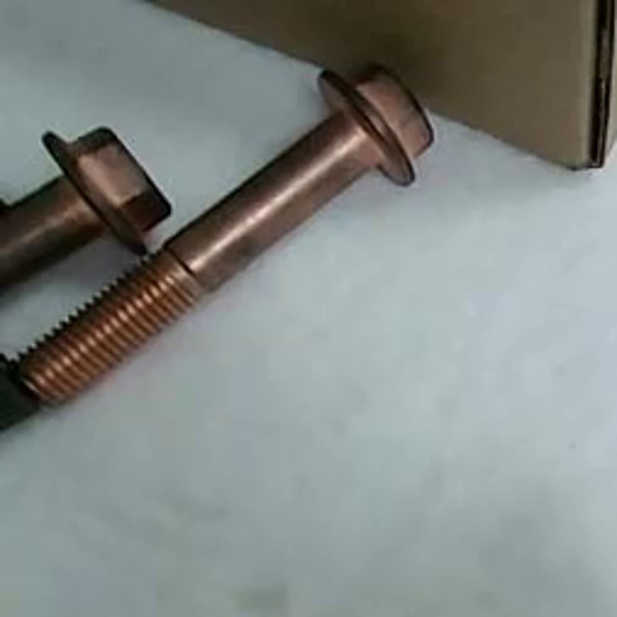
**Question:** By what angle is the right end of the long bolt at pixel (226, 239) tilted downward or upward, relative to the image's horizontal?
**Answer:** 39 deg up

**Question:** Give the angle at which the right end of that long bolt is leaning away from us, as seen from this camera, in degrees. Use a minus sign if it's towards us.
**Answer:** 8

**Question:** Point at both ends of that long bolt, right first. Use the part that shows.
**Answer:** (410, 92) and (31, 397)

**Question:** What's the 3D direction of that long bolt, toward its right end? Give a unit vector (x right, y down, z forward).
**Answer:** x=0.73, y=-0.66, z=0.15

